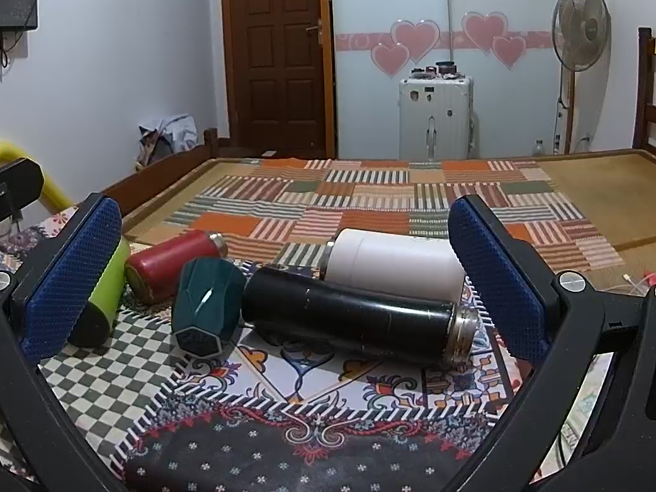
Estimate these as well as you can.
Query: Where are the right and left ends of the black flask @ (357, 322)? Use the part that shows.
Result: (472, 342) and (243, 288)
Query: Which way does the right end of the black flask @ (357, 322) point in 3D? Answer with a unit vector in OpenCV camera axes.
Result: x=0.90, y=0.19, z=-0.40
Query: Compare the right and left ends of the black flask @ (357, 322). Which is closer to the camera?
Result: Right.
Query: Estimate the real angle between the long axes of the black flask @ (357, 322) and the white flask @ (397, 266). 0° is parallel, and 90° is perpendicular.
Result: 2 deg.
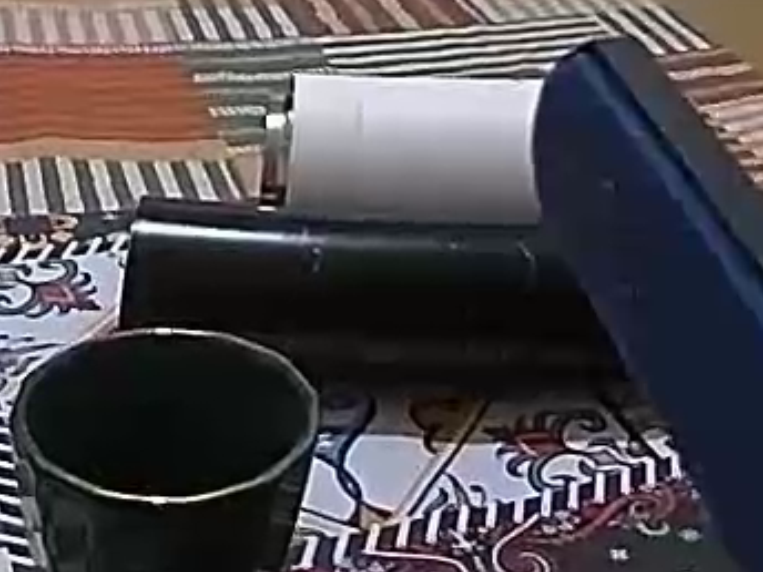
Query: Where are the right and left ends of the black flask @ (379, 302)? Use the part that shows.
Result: (634, 335) and (124, 254)
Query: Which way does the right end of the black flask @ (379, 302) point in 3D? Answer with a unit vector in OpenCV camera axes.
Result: x=0.98, y=0.19, z=0.12
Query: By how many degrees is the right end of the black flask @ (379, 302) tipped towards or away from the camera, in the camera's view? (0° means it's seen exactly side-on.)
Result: Away by 7 deg.
